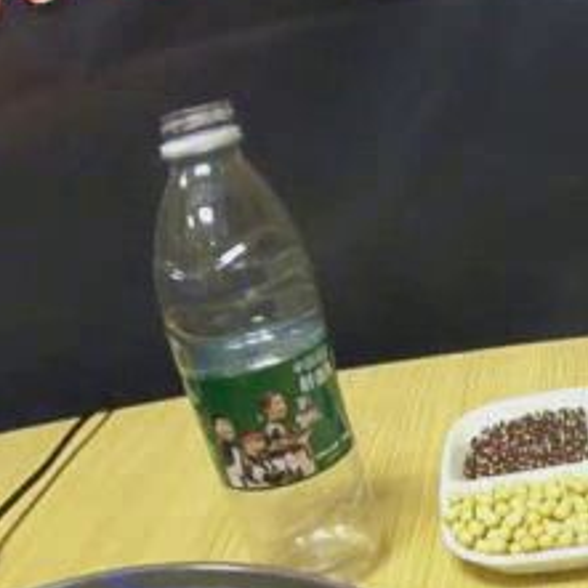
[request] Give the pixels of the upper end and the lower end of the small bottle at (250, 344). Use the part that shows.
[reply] (190, 106) and (335, 579)
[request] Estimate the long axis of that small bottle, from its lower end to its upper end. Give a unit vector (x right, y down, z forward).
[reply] x=-0.26, y=-0.96, z=-0.09
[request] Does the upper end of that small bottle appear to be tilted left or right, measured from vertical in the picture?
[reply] Left.
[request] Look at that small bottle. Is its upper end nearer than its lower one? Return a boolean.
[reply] True
